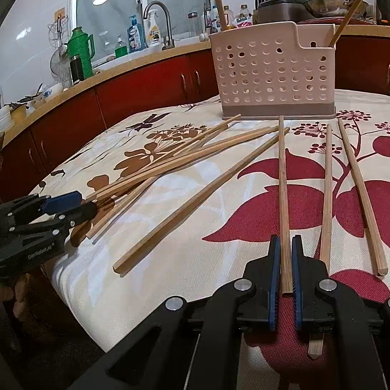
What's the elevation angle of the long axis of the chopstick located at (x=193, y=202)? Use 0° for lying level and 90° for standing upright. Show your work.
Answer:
Ends: left (x=116, y=273); right (x=278, y=136)
Axis, right to left (right, down, forward): (-0.72, 0.57, -0.41)
Up: (-0.31, -0.78, -0.55)
Result: 0°
